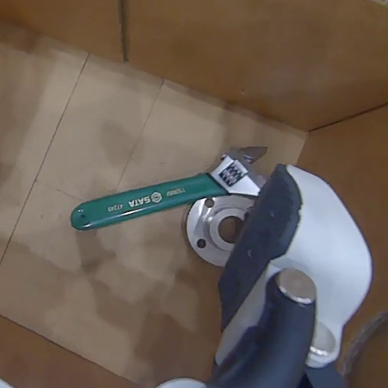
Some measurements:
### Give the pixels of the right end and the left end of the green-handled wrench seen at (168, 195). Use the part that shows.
(272, 164) and (71, 222)

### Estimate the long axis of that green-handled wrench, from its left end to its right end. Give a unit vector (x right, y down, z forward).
(0.96, -0.28, 0.07)

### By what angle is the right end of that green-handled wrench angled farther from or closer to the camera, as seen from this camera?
0°.

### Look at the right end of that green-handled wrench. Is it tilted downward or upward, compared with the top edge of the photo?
Upward.

